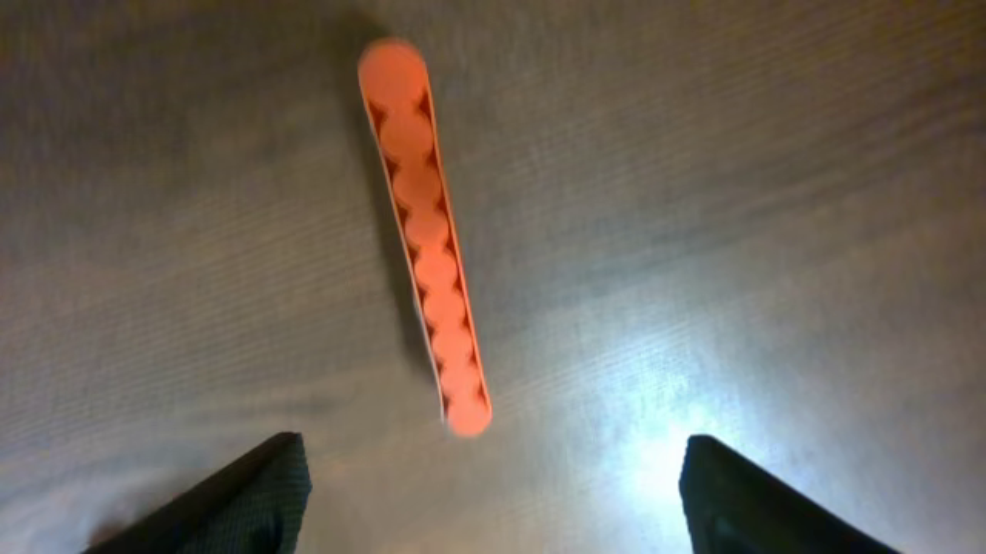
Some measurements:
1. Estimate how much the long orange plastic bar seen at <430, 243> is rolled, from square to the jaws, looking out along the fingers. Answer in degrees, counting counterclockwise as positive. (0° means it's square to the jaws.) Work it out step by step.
Ends: upper <385, 39>; lower <473, 435>
Axis, lower to upper (right, down, forward): [-0.18, -0.94, -0.28]
Fingers: [0.00, -0.42, 0.91]
Result: 11
